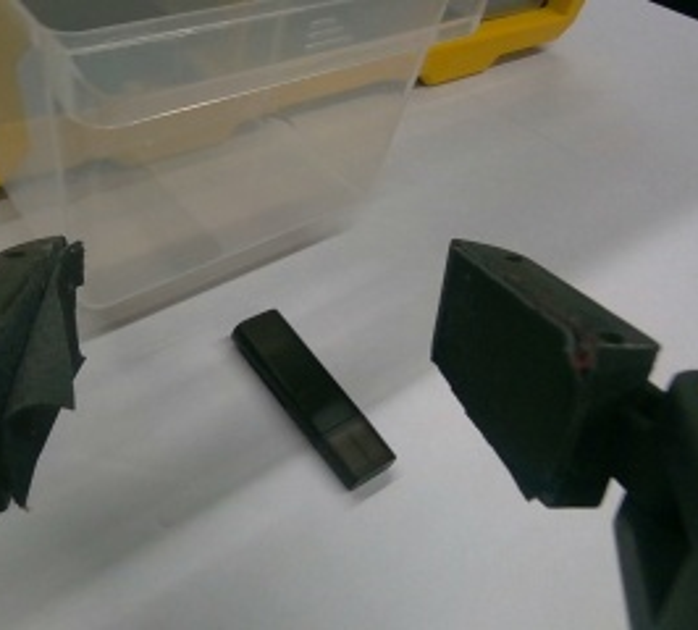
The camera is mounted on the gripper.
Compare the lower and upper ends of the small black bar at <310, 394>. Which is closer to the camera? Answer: Lower.
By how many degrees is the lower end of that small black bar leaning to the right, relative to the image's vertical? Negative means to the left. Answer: 38
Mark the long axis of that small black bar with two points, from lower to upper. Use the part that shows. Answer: <374, 477> and <250, 317>
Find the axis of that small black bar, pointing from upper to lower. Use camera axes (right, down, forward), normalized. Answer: x=0.61, y=0.69, z=-0.39
